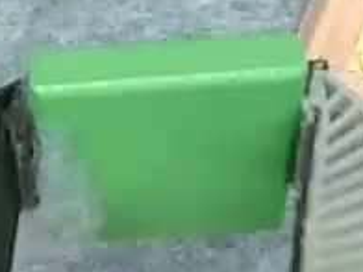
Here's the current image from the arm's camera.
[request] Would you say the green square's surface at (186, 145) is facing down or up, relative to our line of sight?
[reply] down
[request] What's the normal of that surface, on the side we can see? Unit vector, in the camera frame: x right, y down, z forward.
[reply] (0.09, 0.74, -0.67)
